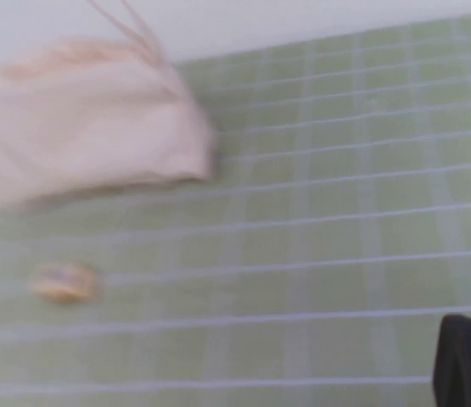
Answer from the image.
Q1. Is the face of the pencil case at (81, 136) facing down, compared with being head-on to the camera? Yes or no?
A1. yes

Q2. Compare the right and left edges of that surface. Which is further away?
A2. left

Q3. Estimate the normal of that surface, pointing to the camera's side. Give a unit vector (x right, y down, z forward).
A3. [-0.19, 0.61, -0.77]

